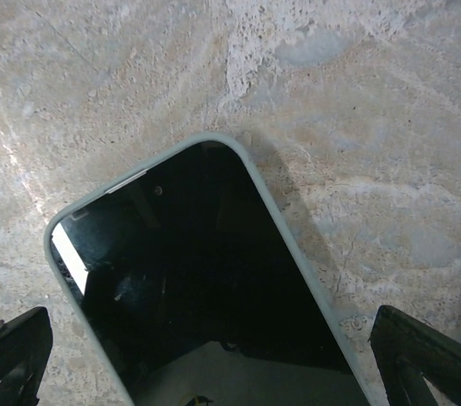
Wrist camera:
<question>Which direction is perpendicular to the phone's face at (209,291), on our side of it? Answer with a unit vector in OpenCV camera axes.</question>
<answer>(-0.02, 0.12, -0.99)</answer>
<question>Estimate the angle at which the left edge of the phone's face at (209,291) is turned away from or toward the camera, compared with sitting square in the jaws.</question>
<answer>5° away.</answer>
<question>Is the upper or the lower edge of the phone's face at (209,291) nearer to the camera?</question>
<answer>Upper.</answer>
